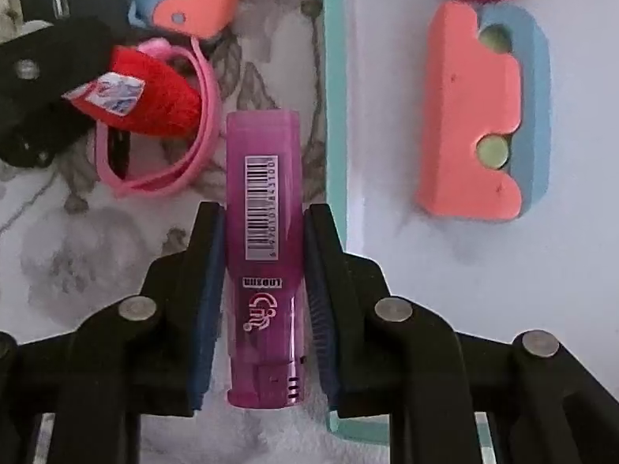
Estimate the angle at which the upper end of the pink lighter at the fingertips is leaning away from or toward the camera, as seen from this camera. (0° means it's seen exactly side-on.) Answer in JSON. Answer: {"direction": "toward", "degrees": 6}
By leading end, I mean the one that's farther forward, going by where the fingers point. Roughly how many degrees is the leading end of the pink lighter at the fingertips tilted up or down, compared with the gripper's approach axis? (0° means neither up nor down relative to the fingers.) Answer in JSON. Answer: {"direction": "up", "degrees": 61}
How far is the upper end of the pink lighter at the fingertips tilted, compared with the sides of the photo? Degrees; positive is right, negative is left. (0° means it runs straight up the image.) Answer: -1
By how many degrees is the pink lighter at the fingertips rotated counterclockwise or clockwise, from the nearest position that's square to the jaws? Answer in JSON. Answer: {"direction": "counterclockwise", "degrees": 1}
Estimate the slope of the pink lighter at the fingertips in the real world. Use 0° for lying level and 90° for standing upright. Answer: 5 degrees
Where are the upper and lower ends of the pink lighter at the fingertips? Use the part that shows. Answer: <261, 110> and <265, 408>
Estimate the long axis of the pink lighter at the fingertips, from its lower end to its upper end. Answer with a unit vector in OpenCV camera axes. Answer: [-0.02, -1.00, -0.04]
